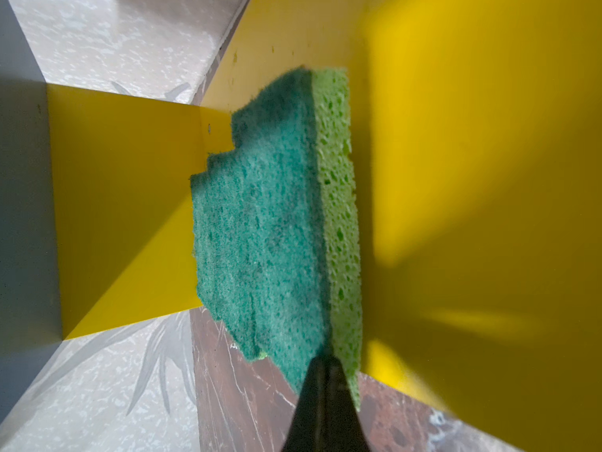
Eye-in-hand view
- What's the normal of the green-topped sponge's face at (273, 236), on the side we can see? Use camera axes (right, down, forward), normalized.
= (-0.85, 0.09, -0.52)
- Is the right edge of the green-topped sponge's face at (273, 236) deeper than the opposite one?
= No.
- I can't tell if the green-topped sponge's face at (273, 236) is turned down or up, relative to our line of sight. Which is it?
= Down.
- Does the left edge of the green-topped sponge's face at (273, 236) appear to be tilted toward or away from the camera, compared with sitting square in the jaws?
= Away from the camera.
